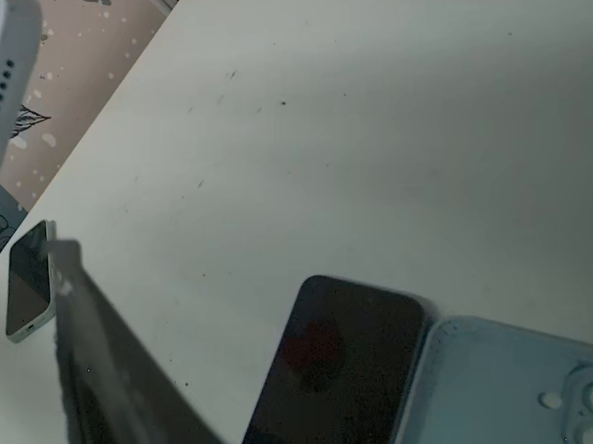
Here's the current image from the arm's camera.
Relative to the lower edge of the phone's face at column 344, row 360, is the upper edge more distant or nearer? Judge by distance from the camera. more distant
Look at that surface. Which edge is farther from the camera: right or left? left
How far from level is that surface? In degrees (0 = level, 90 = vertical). 2 degrees
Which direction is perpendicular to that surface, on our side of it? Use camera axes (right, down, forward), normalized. [-0.52, -0.54, -0.66]
